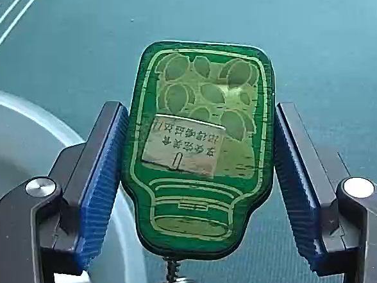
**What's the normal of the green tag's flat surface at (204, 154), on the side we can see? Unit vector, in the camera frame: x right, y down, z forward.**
[-0.03, -0.28, -0.96]

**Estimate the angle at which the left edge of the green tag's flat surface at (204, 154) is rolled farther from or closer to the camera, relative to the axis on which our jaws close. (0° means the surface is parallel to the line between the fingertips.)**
2 degrees farther

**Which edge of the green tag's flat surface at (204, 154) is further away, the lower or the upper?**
Upper

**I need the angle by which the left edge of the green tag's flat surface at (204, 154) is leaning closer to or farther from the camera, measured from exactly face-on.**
0 degrees

